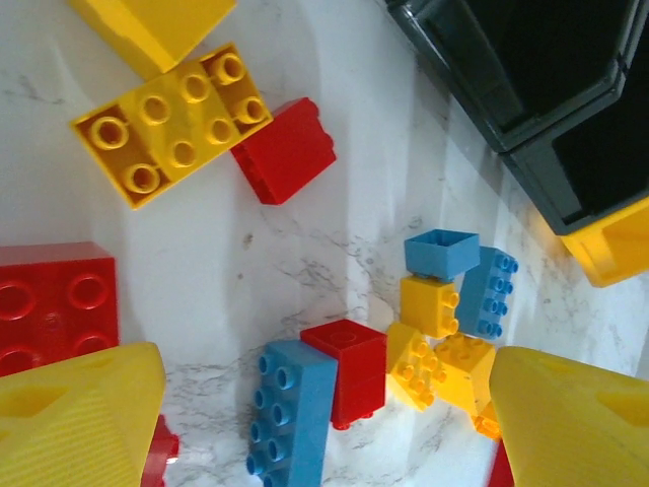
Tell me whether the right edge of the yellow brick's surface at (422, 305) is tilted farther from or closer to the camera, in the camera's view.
Closer

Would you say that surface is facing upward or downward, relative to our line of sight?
Down

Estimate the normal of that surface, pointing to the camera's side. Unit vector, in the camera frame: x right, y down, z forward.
x=-0.79, y=0.12, z=-0.60

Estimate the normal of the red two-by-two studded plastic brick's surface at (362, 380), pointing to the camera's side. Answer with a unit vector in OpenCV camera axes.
x=0.63, y=0.11, z=-0.77

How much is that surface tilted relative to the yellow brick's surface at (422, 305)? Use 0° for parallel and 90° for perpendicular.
89°

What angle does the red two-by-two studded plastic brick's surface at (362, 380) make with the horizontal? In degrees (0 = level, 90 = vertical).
1°

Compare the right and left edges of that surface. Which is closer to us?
Left

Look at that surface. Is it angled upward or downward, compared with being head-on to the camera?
Down

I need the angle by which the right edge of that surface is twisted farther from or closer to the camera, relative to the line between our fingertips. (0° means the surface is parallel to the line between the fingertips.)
39° farther

